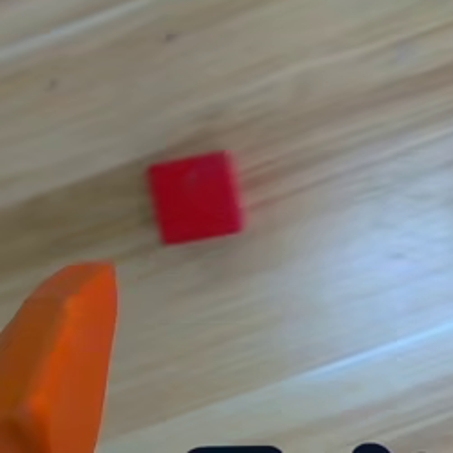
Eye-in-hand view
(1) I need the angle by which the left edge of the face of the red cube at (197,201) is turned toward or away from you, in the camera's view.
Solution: 11° away from me
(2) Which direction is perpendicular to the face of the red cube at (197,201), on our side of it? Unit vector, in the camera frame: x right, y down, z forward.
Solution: x=-0.16, y=0.12, z=-0.98
